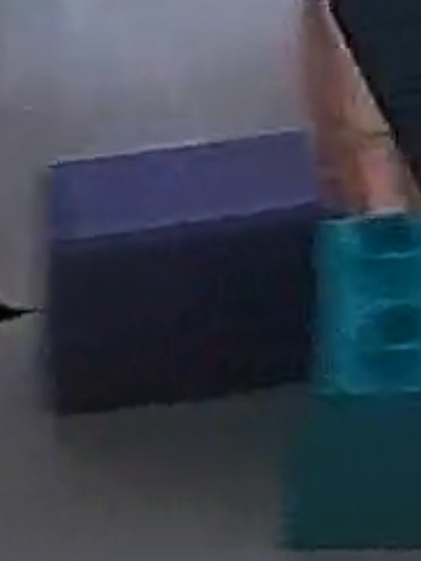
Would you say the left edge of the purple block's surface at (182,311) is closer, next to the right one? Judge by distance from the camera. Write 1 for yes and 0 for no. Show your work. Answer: Normal (right, down, forward): (0.21, 0.71, -0.67)
Result: 1
